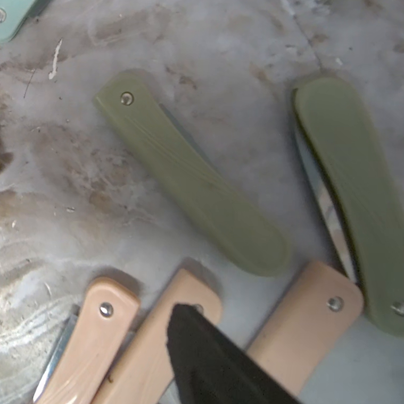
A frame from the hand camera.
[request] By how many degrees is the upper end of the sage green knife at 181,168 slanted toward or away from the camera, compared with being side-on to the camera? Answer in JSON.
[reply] {"direction": "toward", "degrees": 14}
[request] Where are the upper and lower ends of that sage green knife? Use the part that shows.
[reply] 106,84 and 276,274
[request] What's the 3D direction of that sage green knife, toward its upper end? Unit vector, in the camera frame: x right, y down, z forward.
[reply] x=-0.62, y=-0.73, z=-0.30
